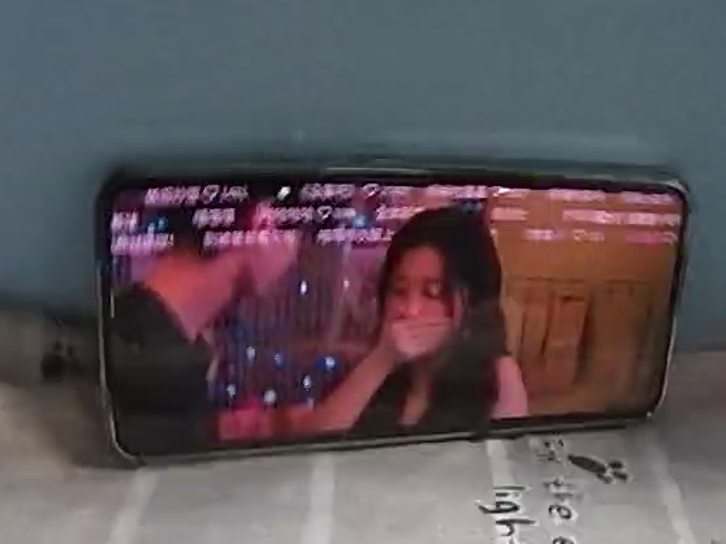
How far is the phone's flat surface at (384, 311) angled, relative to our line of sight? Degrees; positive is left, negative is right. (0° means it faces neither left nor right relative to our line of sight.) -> -15
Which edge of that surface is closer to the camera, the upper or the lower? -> Upper.
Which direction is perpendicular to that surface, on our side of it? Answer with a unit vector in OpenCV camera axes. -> [0.23, 0.18, -0.96]
